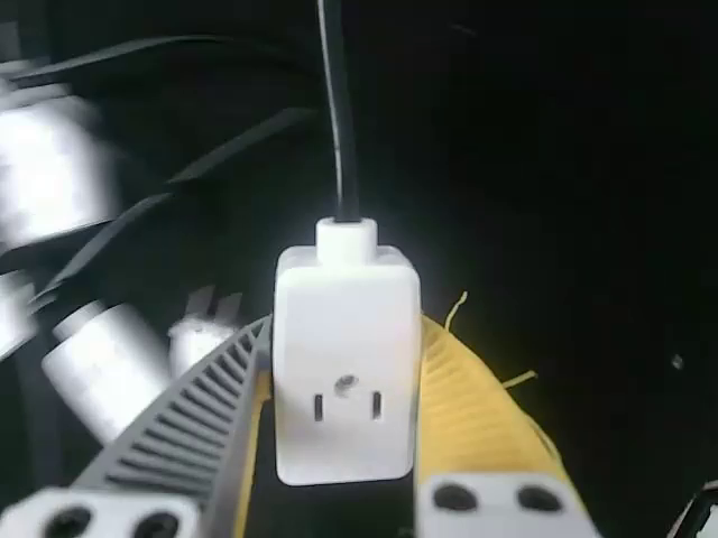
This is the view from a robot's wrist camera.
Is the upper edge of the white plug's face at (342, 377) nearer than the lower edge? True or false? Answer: True.
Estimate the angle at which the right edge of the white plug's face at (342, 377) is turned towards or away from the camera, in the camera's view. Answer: Away from the camera by 2 degrees.
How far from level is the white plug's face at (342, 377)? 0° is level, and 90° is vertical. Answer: 3 degrees.
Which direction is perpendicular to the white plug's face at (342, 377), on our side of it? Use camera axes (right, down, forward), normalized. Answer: (0.06, 0.16, -0.99)
